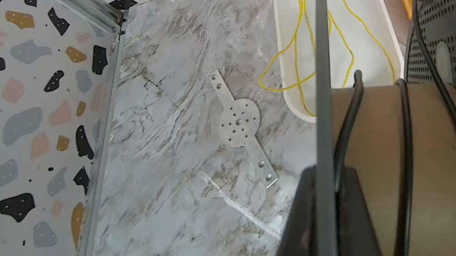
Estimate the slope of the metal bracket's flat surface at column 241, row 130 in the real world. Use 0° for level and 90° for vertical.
0°
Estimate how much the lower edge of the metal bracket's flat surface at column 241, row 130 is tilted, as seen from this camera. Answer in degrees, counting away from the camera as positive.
-15
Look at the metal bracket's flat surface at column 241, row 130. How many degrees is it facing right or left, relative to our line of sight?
left by 25°
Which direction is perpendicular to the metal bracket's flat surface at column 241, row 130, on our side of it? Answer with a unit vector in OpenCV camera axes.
[-0.45, -0.25, -0.86]
